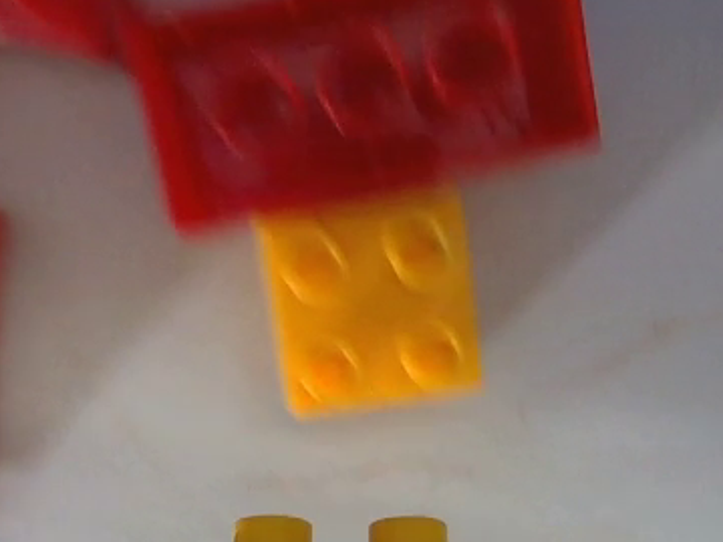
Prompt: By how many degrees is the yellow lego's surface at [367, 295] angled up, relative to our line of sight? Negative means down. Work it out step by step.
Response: Normal (right, down, forward): (0.07, 0.06, -1.00)
Result: -5

